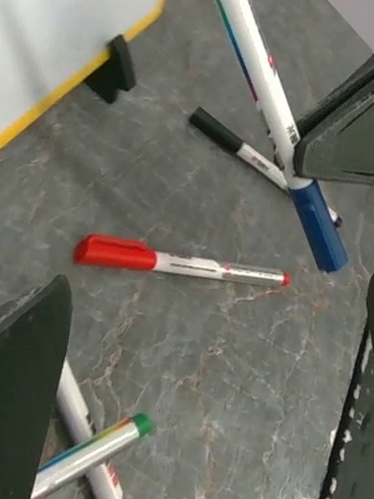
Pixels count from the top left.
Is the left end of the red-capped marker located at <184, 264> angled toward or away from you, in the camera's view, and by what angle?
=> Toward by 38 degrees.
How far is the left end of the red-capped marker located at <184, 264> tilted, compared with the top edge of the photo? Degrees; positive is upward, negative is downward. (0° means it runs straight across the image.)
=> 9
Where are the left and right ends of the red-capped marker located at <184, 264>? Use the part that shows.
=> <75, 246> and <290, 282>
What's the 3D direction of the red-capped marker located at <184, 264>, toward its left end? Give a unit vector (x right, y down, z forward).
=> [-0.79, -0.15, -0.59]
